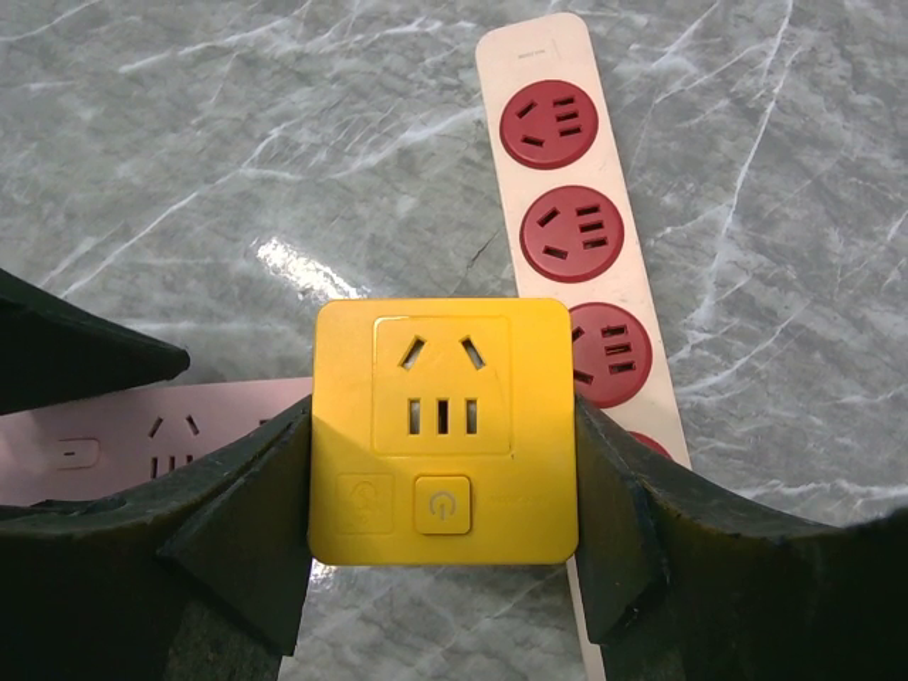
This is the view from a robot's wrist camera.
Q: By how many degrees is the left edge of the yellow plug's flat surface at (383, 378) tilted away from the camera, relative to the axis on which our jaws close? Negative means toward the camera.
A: -2
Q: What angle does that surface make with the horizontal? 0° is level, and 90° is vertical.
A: 6 degrees.
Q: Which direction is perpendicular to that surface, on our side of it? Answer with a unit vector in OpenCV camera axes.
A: [0.00, -0.13, -0.99]
